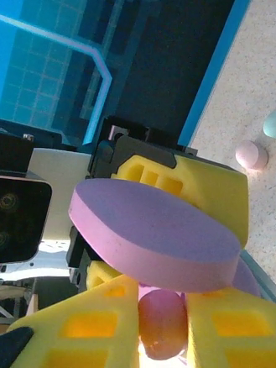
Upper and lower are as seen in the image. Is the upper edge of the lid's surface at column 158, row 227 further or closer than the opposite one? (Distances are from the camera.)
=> Further
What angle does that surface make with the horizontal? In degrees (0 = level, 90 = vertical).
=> 84 degrees
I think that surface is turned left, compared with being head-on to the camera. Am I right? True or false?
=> False
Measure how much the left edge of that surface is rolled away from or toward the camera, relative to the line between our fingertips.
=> 15 degrees toward the camera
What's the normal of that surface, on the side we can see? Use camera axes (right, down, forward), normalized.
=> x=0.23, y=-0.92, z=-0.32
